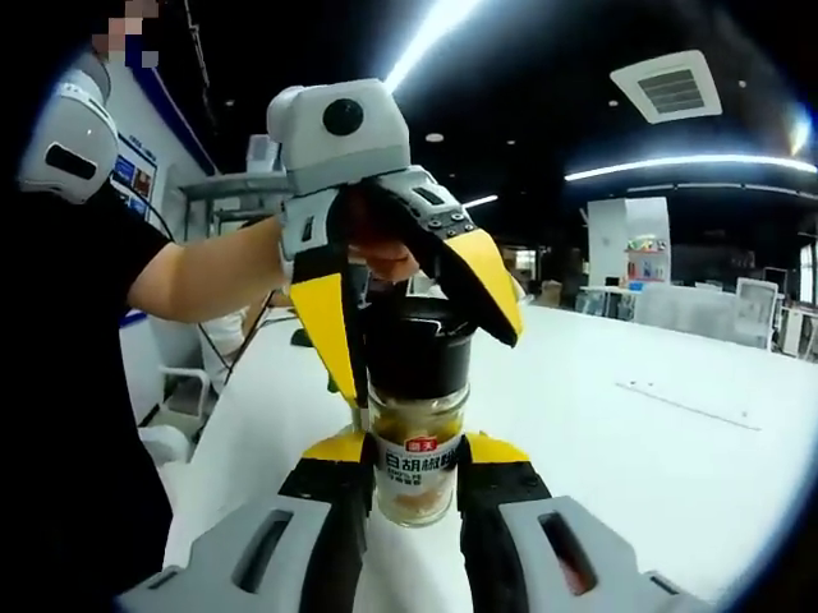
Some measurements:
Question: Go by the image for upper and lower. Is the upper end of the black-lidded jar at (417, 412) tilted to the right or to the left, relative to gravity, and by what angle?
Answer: right by 2°

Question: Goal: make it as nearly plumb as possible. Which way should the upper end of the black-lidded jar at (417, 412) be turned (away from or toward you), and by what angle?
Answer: turn it away from me by 2°

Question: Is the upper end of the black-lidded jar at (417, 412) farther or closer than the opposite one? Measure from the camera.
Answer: closer

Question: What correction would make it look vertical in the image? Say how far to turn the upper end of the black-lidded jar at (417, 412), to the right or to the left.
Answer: turn it left by 1°

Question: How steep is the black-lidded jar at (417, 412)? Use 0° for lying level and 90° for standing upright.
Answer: 87°

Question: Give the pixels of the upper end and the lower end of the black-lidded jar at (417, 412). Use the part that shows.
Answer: (420, 296) and (414, 525)

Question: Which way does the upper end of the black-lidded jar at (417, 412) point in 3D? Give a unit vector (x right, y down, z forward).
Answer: x=0.01, y=-0.98, z=-0.18

